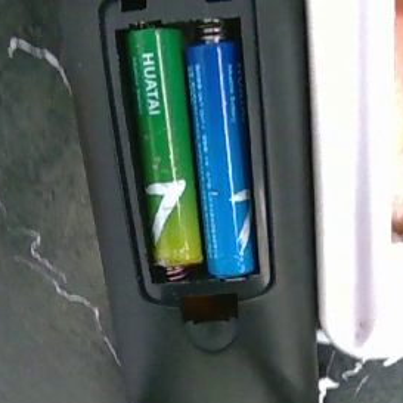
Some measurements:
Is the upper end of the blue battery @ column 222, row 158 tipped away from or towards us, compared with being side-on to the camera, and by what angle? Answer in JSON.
{"direction": "towards", "degrees": 2}
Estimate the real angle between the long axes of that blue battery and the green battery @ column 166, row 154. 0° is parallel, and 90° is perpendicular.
3°
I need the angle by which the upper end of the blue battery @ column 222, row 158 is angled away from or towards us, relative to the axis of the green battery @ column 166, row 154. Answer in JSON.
{"direction": "away", "degrees": 1}
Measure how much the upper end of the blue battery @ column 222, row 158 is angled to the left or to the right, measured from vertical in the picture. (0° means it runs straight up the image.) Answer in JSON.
{"direction": "left", "degrees": 5}
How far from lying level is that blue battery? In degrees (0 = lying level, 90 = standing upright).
5°
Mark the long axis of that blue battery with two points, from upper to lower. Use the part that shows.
column 209, row 21 and column 233, row 278
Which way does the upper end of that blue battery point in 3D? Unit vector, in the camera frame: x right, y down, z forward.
x=-0.10, y=-0.99, z=-0.11
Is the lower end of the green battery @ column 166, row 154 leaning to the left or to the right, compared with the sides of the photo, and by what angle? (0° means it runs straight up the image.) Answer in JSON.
{"direction": "right", "degrees": 5}
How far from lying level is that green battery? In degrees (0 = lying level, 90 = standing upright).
4°
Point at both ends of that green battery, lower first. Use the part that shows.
column 176, row 267 and column 156, row 26
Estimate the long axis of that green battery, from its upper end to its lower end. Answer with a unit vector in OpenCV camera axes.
x=0.06, y=0.99, z=0.12
